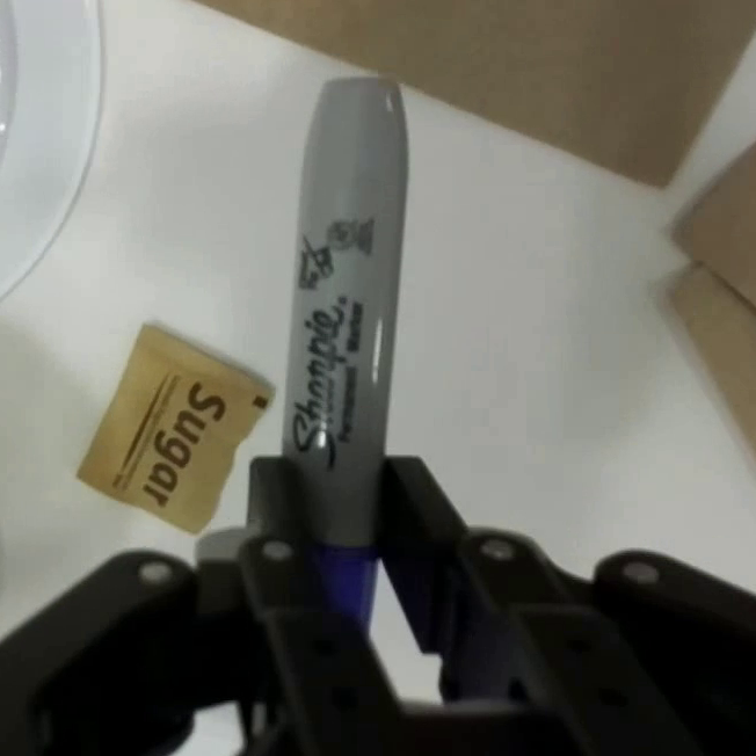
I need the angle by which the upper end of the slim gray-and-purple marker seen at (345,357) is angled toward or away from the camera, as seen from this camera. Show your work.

Ends: upper (356,78); lower (335,621)
Axis, lower to upper (right, down, forward): (0.04, -0.99, -0.12)
Result: toward by 6 degrees

